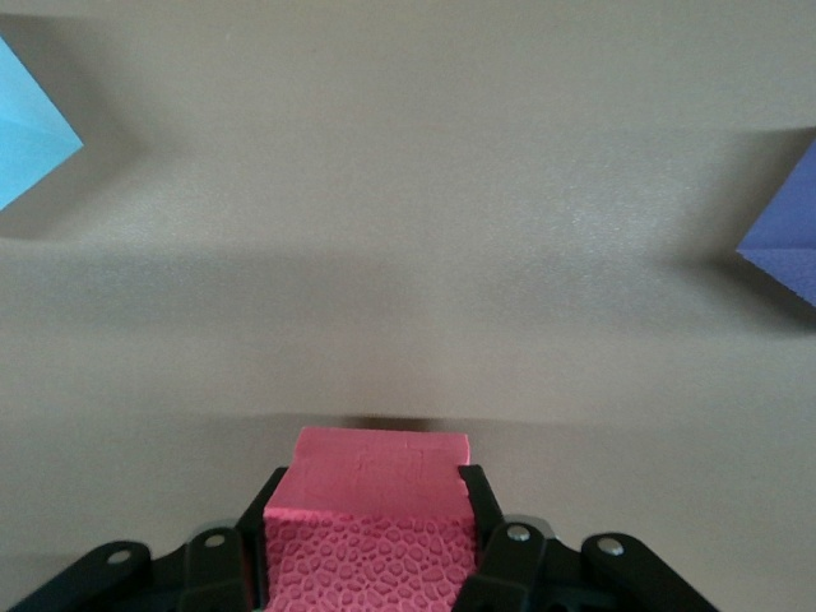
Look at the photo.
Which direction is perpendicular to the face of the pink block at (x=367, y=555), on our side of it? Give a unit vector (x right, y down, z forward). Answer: (-0.01, -0.09, -1.00)
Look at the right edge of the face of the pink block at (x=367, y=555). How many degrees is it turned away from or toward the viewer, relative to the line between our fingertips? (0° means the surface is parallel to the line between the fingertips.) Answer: 0°
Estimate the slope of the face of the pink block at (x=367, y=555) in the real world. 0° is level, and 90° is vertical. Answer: 11°
